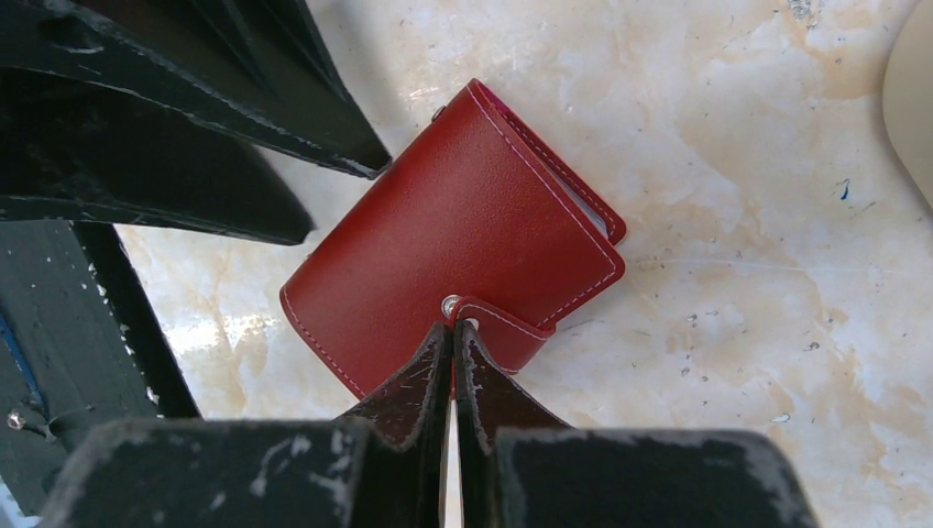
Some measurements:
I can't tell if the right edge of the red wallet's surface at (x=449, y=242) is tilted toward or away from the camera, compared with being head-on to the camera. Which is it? toward
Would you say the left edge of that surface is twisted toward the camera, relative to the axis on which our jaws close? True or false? false
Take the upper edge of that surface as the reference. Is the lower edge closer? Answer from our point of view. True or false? false
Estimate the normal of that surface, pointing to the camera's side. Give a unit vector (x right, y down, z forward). (-0.21, 0.23, -0.95)
